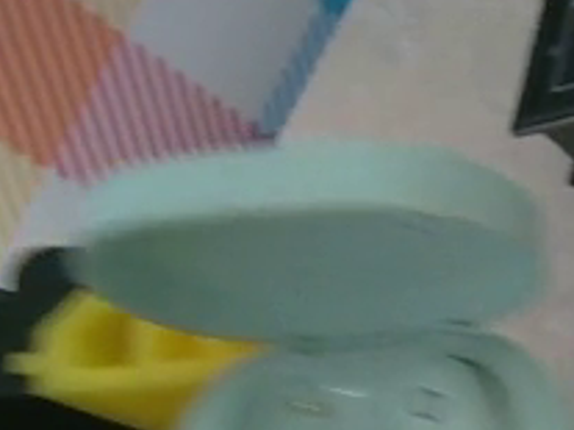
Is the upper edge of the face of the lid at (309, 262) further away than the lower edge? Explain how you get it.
Normal (right, down, forward): x=-0.09, y=0.87, z=-0.48
Result: No.

